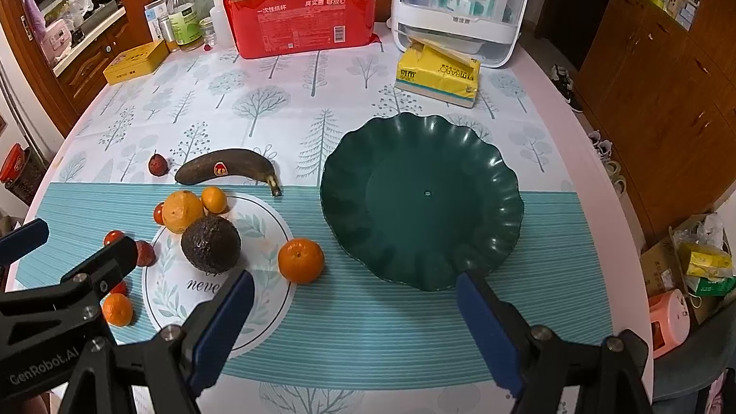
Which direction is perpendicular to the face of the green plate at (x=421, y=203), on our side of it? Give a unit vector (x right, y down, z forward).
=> (0.01, -0.51, -0.86)
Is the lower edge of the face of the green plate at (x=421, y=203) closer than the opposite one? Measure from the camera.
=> Yes.
